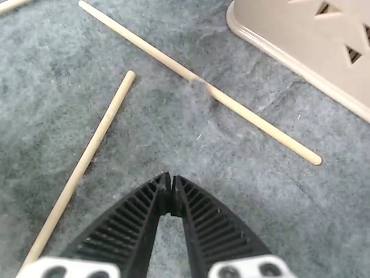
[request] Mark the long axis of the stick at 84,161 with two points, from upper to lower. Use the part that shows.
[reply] 133,71 and 27,268
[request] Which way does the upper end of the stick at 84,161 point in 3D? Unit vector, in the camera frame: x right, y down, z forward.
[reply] [0.39, -0.89, 0.24]
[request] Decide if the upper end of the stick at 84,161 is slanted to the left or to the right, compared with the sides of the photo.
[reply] right
